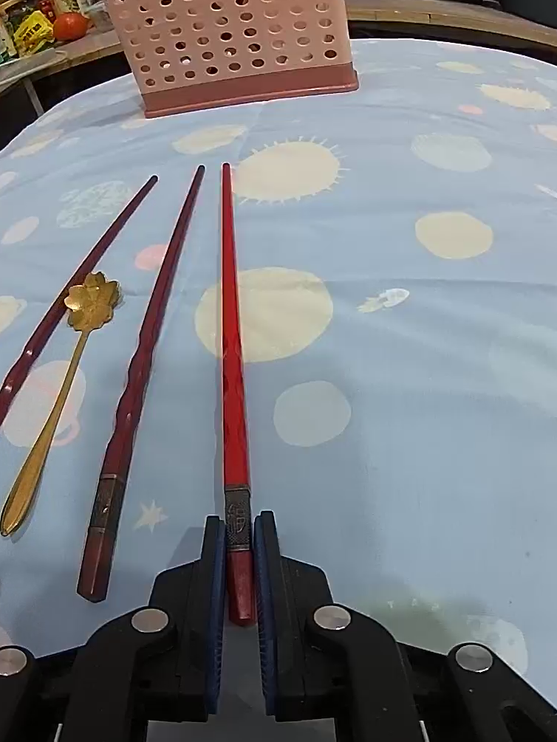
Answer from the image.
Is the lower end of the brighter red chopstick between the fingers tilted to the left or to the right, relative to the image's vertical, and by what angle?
To the right by 2 degrees
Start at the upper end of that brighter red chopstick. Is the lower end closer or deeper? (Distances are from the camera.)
Closer
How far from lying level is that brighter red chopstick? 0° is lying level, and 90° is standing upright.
1 degree
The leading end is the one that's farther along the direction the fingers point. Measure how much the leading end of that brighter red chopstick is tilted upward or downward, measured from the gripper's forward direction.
Upward by 42 degrees
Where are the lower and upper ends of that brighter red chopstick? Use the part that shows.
242,625 and 226,164
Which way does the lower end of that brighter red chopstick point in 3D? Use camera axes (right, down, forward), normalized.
[0.09, 0.77, -0.63]
